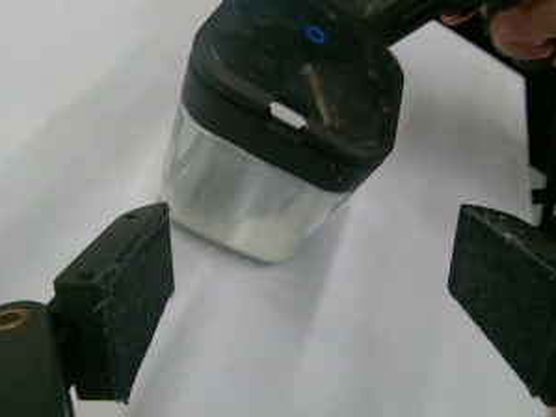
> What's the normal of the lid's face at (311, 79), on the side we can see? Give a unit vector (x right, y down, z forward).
(0.37, -0.49, -0.79)
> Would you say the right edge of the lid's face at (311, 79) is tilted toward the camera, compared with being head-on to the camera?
No.
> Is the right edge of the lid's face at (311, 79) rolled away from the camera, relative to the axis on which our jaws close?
Yes.
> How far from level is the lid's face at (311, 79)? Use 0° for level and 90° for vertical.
0 degrees.
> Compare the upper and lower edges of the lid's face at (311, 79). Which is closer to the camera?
The lower edge.
